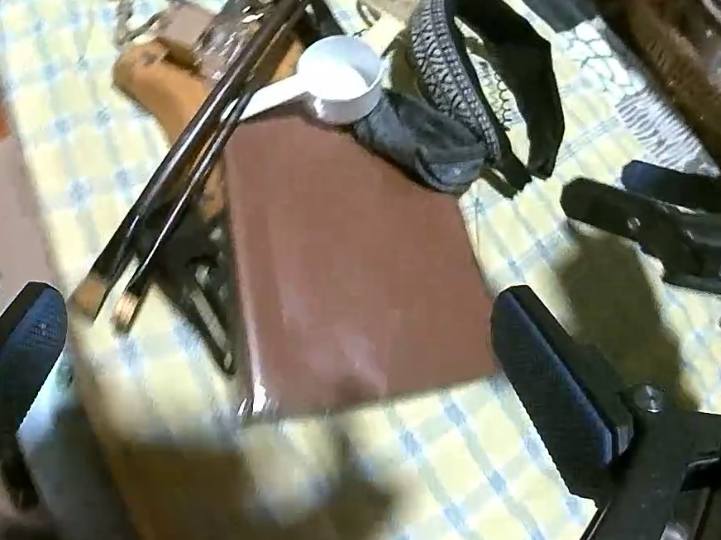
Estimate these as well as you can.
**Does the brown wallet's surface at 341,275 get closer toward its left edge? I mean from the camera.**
yes

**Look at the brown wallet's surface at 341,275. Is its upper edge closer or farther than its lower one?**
farther

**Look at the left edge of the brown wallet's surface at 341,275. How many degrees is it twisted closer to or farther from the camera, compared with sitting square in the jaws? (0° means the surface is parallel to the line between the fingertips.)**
closer by 19°

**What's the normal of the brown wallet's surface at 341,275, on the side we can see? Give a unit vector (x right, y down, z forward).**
(0.46, -0.38, -0.80)

